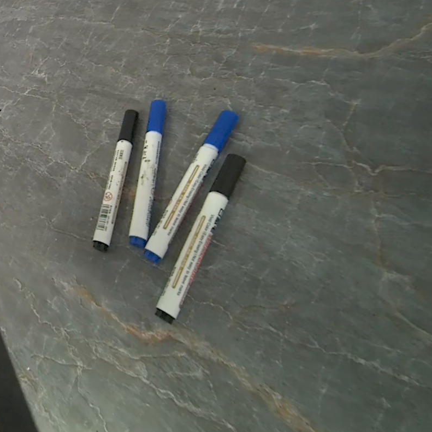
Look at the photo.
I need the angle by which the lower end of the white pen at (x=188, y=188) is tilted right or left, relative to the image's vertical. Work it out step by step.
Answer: Ends: lower (x=148, y=260); upper (x=232, y=111)
Result: left by 30°
